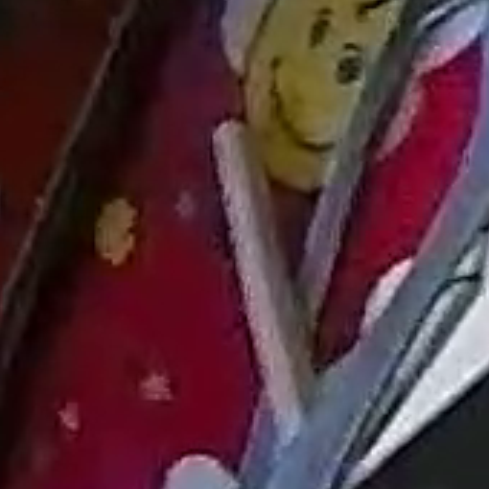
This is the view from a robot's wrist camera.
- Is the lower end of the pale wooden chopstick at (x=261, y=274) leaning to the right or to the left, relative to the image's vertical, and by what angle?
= 14 deg right.
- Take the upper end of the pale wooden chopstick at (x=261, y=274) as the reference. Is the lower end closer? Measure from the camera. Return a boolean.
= True
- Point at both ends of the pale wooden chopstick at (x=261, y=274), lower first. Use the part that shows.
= (x=303, y=430) and (x=227, y=116)
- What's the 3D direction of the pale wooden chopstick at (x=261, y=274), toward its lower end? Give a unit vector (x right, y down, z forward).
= (0.16, 0.91, -0.39)
